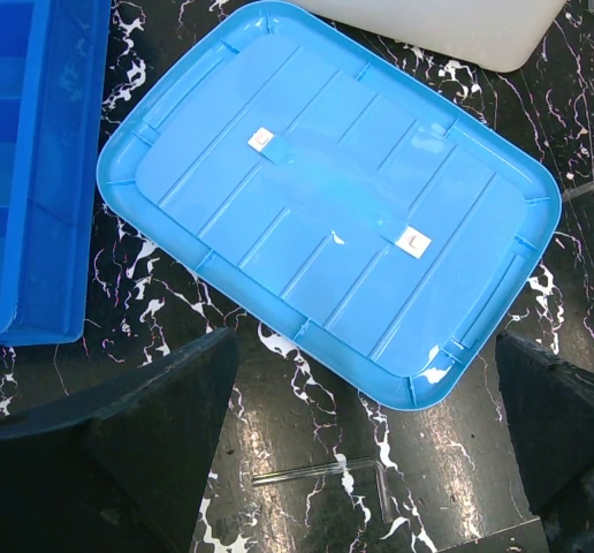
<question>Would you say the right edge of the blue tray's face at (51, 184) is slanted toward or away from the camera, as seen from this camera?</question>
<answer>away</answer>
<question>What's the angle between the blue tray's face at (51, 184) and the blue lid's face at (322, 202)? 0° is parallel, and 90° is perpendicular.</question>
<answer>89°</answer>
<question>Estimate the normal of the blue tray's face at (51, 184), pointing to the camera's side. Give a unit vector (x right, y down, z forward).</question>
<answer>[1.00, -0.05, -0.06]</answer>
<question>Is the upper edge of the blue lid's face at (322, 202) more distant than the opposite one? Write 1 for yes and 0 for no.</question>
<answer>1</answer>
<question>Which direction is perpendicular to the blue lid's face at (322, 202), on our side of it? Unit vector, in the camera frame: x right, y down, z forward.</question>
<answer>[-0.09, -0.24, -0.97]</answer>
